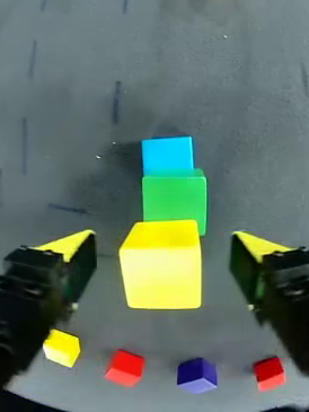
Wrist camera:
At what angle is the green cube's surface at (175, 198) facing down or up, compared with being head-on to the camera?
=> Down by 12°
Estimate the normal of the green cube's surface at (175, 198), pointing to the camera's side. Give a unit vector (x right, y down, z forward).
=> x=-0.10, y=0.25, z=-0.96
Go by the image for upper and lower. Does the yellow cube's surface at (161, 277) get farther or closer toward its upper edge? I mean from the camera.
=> Closer
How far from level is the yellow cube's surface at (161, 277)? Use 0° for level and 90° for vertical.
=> 3°
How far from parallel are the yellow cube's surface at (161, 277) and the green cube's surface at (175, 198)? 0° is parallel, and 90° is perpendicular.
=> 2°
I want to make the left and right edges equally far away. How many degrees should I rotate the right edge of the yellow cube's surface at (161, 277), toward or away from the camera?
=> Turn it away from the camera by 4°
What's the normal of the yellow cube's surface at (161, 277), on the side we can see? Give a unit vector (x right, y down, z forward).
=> x=-0.09, y=0.28, z=-0.95
